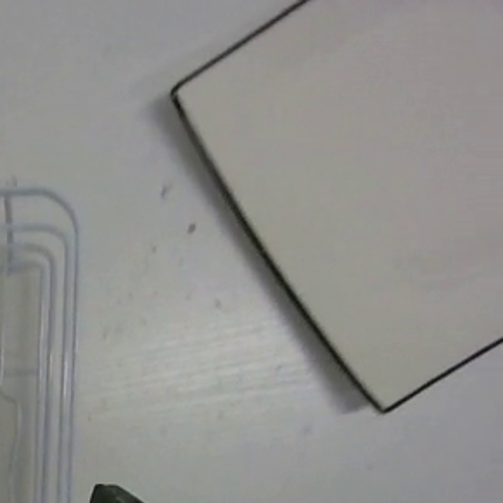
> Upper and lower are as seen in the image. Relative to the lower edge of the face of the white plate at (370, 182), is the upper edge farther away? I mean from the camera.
Yes.
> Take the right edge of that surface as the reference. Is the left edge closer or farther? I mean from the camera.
Closer.
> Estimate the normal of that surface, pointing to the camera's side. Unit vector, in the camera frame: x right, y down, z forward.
[0.28, -0.16, -0.95]
